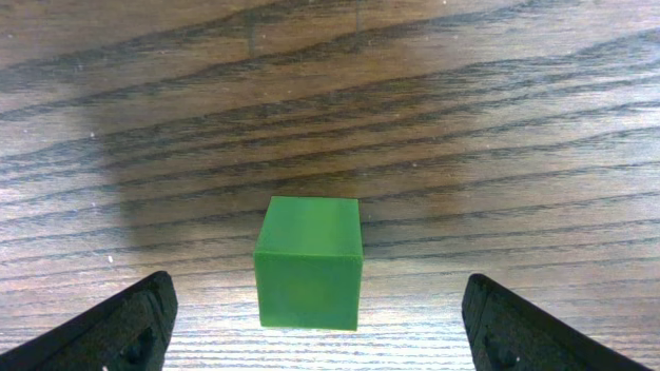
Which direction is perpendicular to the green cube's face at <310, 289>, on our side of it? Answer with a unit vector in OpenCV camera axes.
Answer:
x=-0.01, y=0.42, z=-0.91
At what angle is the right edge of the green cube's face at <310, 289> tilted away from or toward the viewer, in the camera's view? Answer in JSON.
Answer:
{"direction": "toward", "degrees": 4}
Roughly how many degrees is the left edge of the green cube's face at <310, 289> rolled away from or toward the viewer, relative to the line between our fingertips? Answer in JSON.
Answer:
{"direction": "away", "degrees": 1}
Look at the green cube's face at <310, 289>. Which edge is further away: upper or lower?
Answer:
Lower.
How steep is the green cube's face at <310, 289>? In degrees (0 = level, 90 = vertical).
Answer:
3 deg.
